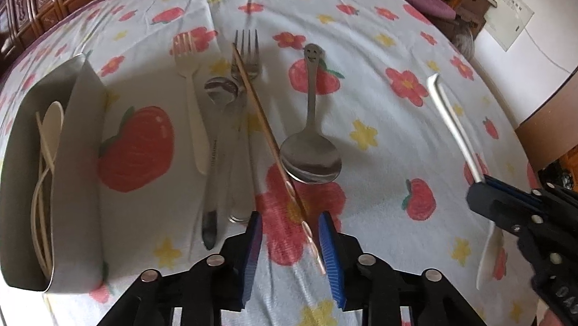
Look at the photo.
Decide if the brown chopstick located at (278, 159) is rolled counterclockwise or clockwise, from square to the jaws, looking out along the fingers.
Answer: Counterclockwise
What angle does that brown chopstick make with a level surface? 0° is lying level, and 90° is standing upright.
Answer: 2 degrees
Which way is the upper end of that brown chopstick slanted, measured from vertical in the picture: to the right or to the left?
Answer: To the left
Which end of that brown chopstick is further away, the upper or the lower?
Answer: The upper end
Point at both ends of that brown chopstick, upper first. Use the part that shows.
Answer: (232, 43) and (326, 273)
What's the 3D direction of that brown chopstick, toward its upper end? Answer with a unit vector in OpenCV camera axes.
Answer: [-0.37, -0.88, 0.31]
